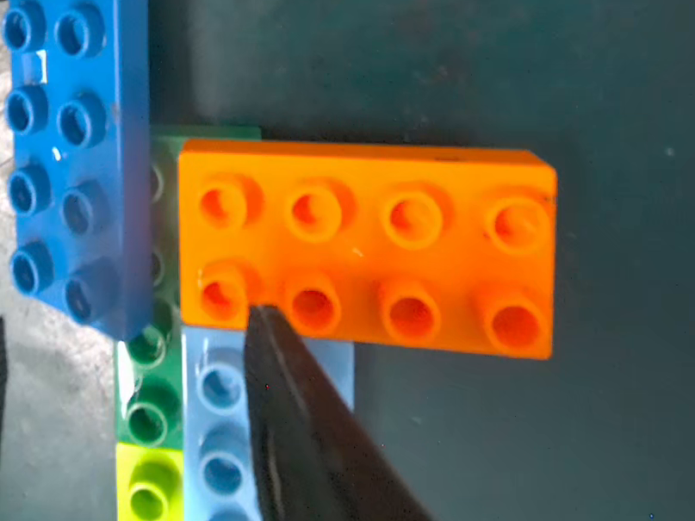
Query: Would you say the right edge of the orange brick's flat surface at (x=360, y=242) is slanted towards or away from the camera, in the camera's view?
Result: Away
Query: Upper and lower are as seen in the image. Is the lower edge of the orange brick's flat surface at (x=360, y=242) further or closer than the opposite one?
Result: Further
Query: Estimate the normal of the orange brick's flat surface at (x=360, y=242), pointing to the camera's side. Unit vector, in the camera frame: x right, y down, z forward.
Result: [0.19, 0.35, -0.92]
